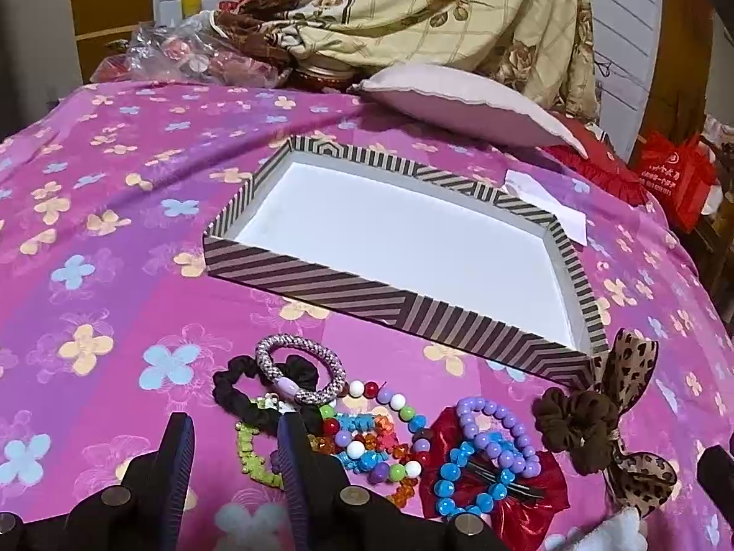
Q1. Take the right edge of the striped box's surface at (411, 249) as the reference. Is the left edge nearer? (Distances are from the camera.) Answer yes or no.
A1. yes

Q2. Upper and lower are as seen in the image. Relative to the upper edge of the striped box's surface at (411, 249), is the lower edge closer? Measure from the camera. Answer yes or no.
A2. yes

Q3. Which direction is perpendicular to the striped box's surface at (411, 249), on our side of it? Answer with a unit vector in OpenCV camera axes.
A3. [0.22, -0.74, -0.64]

